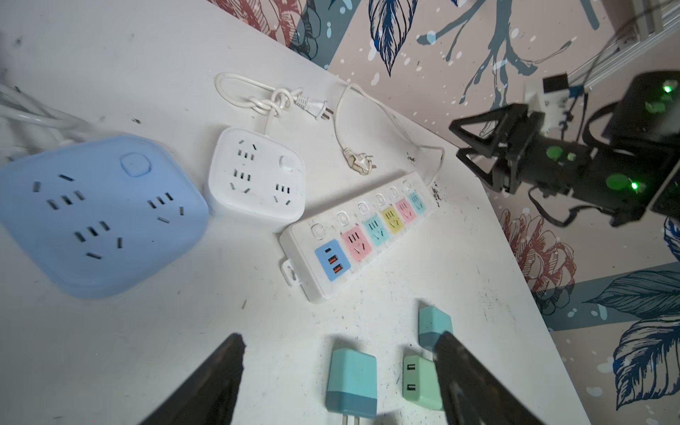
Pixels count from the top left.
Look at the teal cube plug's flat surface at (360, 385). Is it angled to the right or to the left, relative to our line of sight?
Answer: right
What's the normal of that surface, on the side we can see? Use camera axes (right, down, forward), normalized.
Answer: (0.58, -0.44, -0.68)
